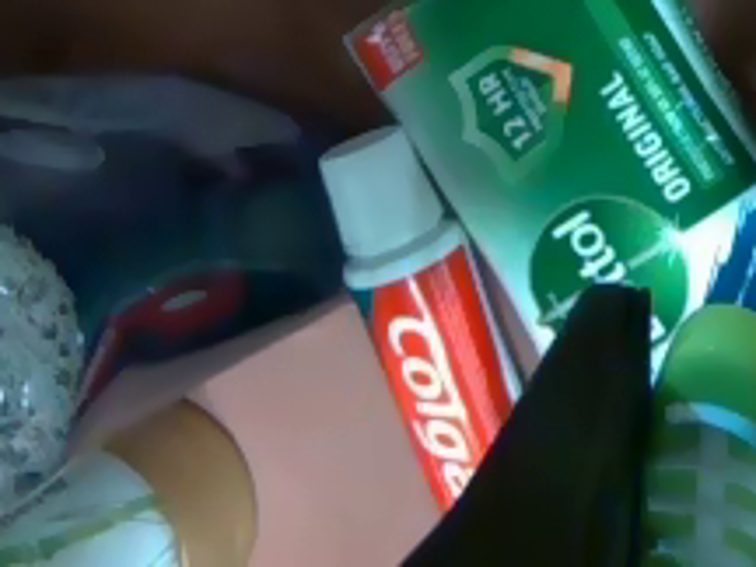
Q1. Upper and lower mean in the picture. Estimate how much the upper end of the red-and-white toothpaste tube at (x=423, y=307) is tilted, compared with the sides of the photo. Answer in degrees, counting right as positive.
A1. -20

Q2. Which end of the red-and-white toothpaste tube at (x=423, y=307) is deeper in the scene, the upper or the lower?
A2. Lower.

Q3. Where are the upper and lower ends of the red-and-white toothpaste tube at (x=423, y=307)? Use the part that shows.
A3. (x=362, y=136) and (x=489, y=489)

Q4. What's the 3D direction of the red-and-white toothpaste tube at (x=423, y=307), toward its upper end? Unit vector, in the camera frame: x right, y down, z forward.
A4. [-0.36, -0.92, -0.19]

